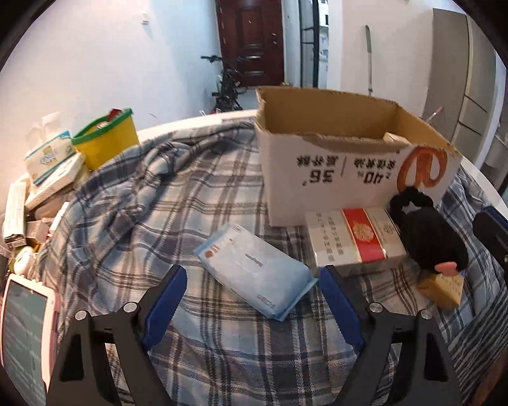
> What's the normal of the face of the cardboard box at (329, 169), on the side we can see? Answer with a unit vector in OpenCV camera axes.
x=0.01, y=0.69, z=-0.73
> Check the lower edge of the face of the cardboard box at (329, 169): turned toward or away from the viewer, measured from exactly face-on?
away
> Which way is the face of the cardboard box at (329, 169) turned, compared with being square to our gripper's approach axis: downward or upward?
down
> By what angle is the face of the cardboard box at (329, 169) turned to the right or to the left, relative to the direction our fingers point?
0°
